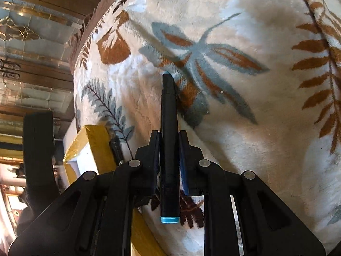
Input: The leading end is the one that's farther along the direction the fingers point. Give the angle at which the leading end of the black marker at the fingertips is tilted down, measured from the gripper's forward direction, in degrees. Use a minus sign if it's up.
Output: -41
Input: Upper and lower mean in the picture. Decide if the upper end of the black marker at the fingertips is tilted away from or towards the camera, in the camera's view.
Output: Away.
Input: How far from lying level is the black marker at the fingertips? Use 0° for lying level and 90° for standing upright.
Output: 22°.
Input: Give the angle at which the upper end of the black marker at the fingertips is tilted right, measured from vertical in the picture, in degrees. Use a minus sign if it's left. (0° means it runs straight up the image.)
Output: 0
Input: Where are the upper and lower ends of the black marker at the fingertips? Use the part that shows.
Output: x=169, y=73 and x=170, y=223
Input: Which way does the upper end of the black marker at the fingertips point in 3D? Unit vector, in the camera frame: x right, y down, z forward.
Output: [-0.01, -0.91, 0.41]
